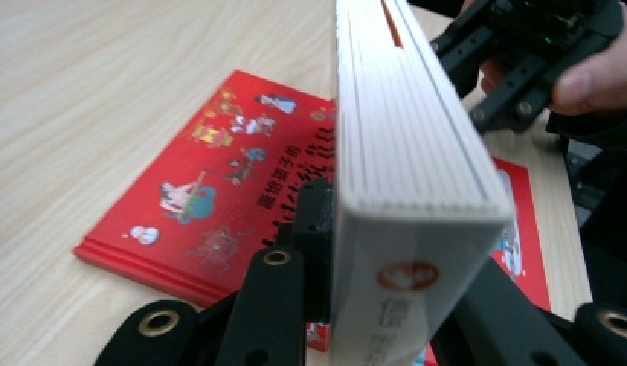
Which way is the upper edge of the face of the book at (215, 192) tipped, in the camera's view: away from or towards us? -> away
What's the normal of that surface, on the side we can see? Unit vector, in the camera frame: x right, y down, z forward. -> x=0.16, y=-0.61, z=-0.77
